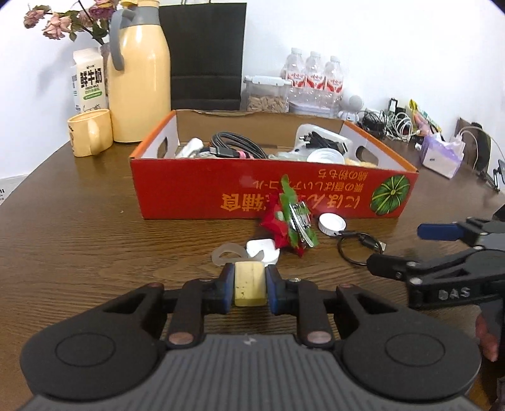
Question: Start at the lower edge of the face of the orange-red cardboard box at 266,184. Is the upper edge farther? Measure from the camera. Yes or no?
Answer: no

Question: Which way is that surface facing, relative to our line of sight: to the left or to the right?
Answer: right

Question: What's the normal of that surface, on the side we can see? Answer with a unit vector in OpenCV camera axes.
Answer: x=0.11, y=0.61, z=-0.79

